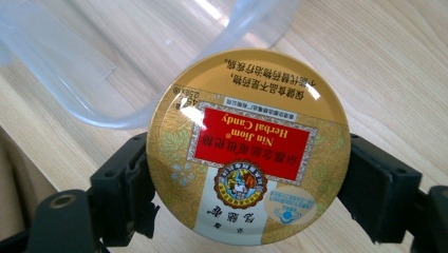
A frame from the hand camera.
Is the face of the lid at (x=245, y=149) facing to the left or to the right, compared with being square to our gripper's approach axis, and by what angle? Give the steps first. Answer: Normal (right, down, forward): [-0.02, 0.13, -0.99]
Fingers: [-0.01, -0.31, 0.95]
Result: to the left by 2 deg
